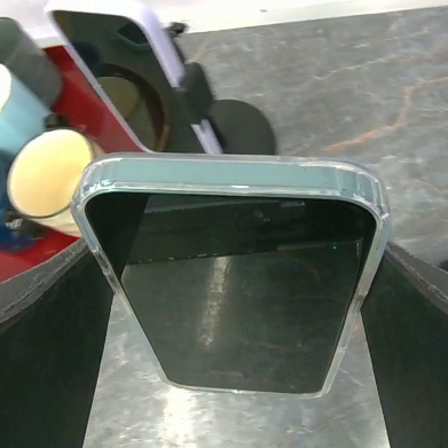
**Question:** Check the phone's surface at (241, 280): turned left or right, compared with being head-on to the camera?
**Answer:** left

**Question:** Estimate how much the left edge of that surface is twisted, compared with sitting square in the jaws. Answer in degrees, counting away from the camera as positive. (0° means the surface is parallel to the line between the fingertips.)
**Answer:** 5

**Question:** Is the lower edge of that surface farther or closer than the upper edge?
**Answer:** farther

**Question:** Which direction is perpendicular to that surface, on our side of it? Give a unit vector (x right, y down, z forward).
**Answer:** [-0.10, 0.78, -0.62]

